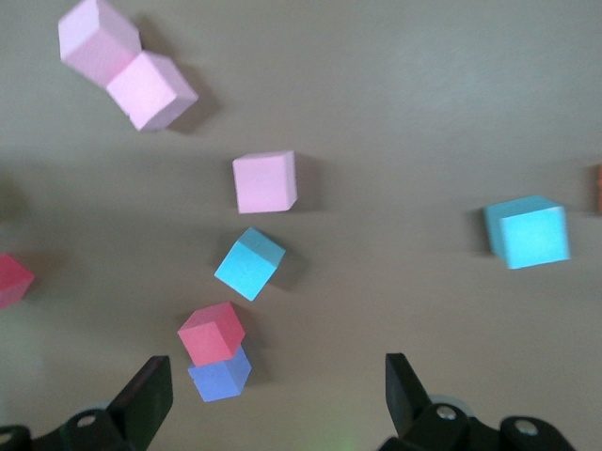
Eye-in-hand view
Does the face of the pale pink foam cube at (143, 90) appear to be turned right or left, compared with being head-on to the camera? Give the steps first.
Normal (right, down, forward): [-0.18, 0.25, -0.95]
Result: Left
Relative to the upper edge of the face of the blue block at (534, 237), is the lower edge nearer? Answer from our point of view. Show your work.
Normal (right, down, forward): [-0.16, 0.25, -0.95]
Result: No
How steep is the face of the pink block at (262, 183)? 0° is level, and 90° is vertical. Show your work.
Normal (right, down, forward): [-0.19, 0.29, -0.94]
Up: [-0.15, 0.28, -0.95]
Result: 2°
